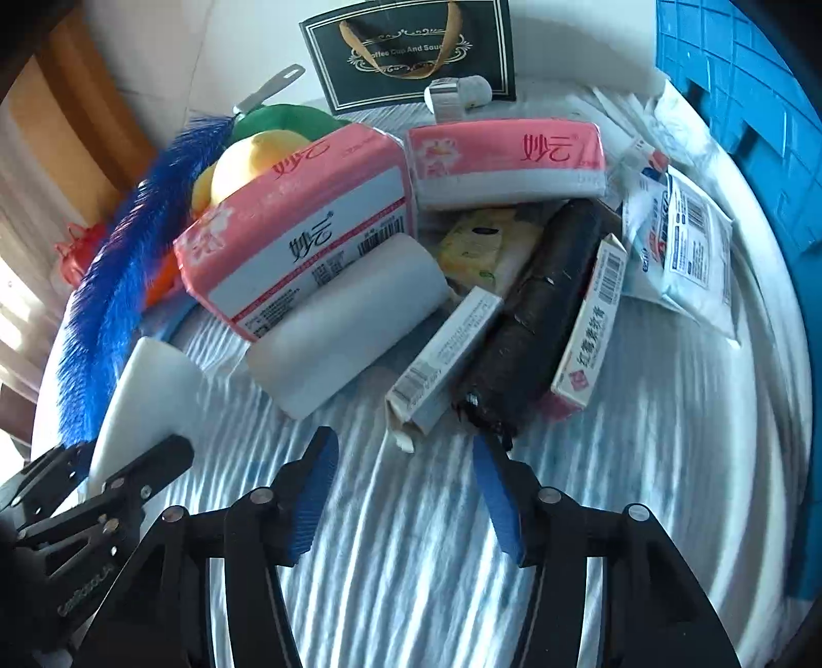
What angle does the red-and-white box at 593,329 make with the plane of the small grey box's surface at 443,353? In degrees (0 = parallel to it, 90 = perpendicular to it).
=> 2 degrees
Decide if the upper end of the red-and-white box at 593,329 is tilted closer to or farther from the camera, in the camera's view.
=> farther
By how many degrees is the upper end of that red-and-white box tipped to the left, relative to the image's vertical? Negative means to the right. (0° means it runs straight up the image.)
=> -17
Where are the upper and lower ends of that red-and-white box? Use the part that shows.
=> 617,234 and 558,420
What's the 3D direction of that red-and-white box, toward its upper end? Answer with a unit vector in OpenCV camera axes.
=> x=0.53, y=-0.78, z=0.34
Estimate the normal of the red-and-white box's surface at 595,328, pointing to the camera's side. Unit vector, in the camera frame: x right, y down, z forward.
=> x=-0.08, y=-0.44, z=-0.89
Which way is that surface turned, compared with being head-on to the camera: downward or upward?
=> up
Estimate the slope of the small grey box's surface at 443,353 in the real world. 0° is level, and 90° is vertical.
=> 3 degrees
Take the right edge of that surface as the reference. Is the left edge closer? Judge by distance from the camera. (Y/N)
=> N
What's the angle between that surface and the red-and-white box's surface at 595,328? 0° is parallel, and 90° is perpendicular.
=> 9 degrees
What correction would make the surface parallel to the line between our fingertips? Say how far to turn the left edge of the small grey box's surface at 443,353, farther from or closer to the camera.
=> turn it 14 degrees closer to the camera
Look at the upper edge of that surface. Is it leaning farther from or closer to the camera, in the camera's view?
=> farther
